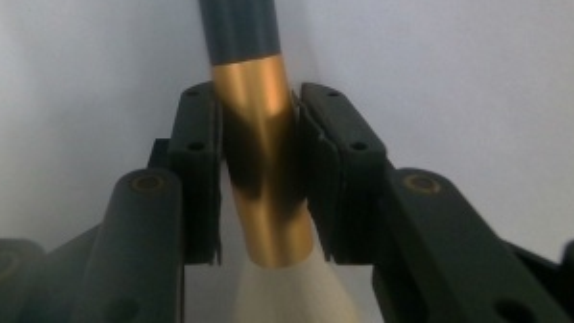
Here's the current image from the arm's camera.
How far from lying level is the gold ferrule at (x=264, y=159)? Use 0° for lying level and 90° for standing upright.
2°
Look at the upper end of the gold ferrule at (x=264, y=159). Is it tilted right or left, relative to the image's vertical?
left
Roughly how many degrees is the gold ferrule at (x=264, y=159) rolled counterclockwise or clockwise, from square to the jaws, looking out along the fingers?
counterclockwise by 9°
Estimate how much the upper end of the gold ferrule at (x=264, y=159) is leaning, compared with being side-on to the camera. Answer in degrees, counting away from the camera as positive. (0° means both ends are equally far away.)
-19
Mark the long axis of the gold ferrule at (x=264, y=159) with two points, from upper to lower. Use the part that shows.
(x=249, y=60) and (x=280, y=265)
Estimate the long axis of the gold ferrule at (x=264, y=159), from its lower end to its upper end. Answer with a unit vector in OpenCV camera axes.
x=-0.12, y=-0.94, z=-0.32
